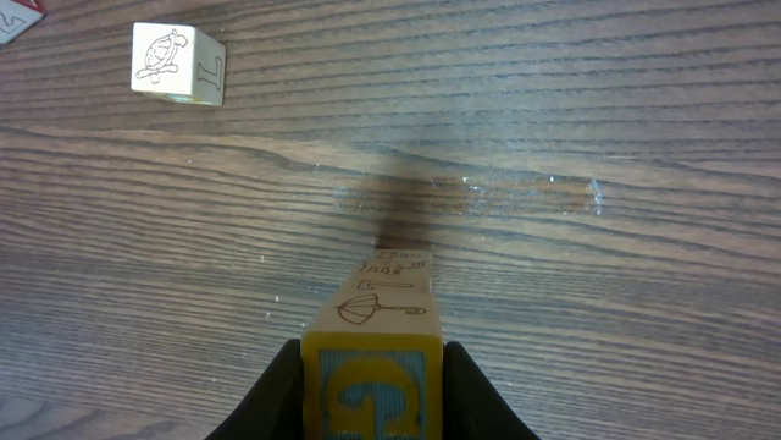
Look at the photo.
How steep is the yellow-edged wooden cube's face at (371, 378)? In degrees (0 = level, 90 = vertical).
7 degrees
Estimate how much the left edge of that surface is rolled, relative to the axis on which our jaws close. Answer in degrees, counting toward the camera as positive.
-5
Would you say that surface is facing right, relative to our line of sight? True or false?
false
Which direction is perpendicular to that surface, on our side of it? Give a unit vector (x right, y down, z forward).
[-0.09, -0.04, -1.00]
